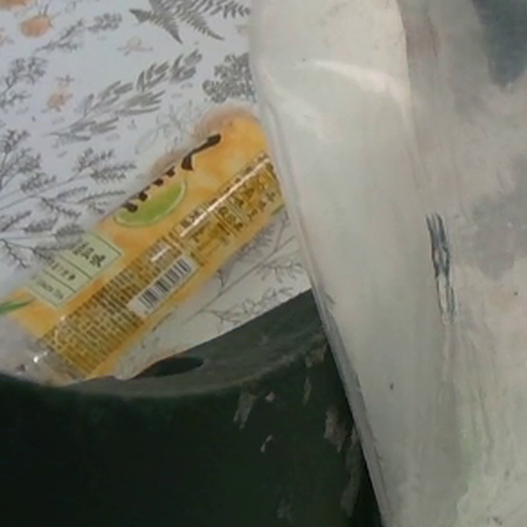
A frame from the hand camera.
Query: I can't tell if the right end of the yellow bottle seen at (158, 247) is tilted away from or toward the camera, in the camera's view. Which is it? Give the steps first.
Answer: Ends: right (275, 138); left (15, 378)
Axis, left to right (right, down, forward): (0.65, -0.73, 0.21)
Result: Away from the camera
